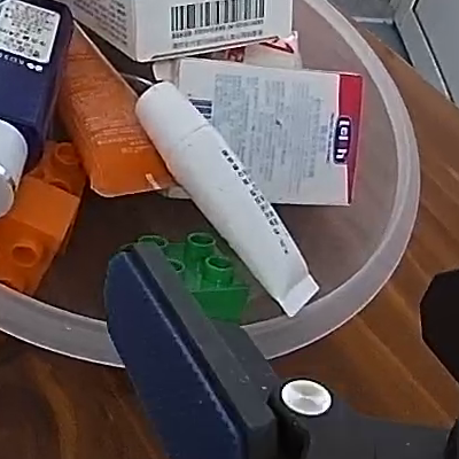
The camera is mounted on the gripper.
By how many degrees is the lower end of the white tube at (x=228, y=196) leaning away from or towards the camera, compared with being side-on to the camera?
8 degrees towards
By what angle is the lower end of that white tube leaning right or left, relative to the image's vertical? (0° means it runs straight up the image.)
37 degrees right
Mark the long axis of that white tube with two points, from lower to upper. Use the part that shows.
(x=307, y=304) and (x=145, y=91)
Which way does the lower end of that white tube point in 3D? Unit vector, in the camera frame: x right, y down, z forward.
[0.61, 0.78, -0.10]
